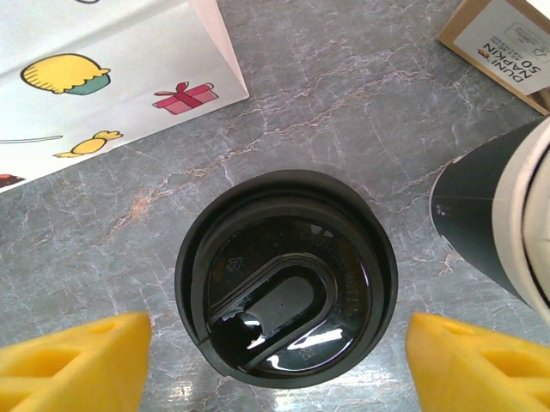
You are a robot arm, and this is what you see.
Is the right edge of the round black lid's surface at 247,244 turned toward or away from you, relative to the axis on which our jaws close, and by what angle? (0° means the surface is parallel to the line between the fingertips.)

1 degree toward.

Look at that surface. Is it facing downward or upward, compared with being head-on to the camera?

Down.

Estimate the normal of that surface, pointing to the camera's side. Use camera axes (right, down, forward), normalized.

x=-0.03, y=0.18, z=-0.98

